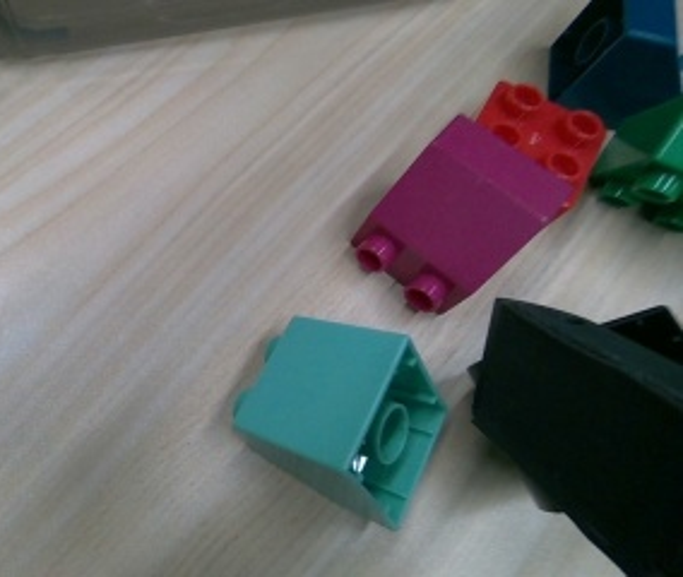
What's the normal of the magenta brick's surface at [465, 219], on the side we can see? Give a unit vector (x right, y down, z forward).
(-0.20, 0.20, -0.96)
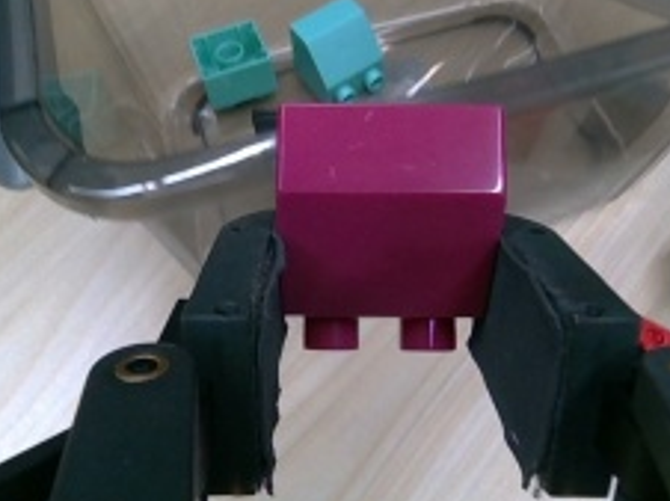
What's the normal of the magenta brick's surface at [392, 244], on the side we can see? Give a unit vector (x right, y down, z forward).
(-0.02, 0.39, -0.92)
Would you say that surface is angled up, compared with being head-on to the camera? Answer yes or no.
No
